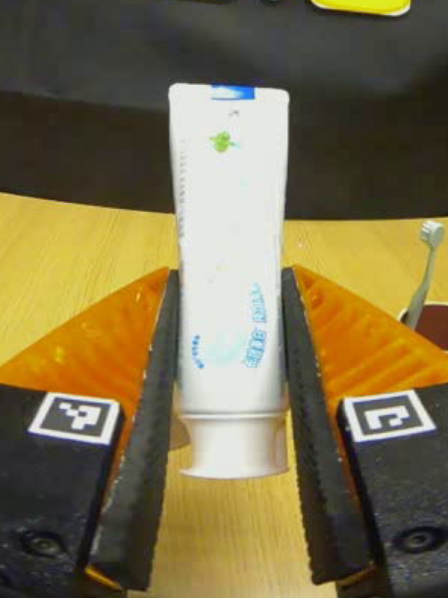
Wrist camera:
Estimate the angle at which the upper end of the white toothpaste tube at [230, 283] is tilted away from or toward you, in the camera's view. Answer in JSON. {"direction": "toward", "degrees": 7}
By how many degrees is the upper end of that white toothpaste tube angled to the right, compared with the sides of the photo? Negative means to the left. -1
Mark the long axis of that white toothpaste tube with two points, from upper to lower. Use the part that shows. [226, 83] and [235, 477]
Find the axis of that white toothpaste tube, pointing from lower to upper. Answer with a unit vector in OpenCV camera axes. [-0.02, -0.99, -0.13]
